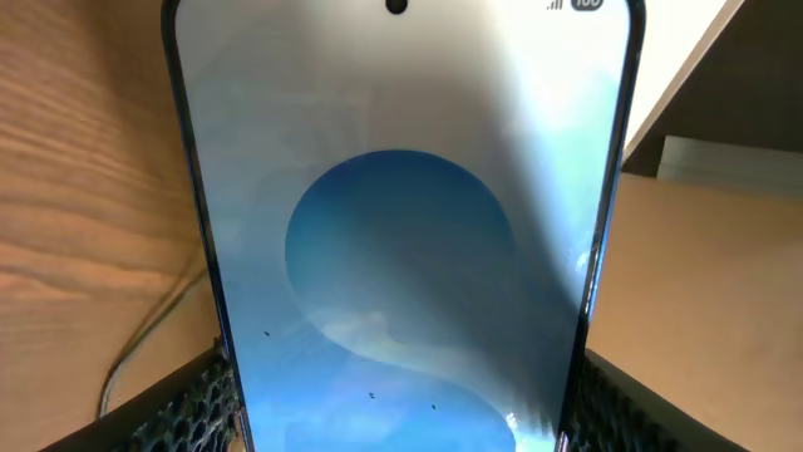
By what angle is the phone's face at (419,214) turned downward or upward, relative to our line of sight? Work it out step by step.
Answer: Normal (right, down, forward): x=-0.04, y=0.36, z=-0.93
Result: 19 deg down
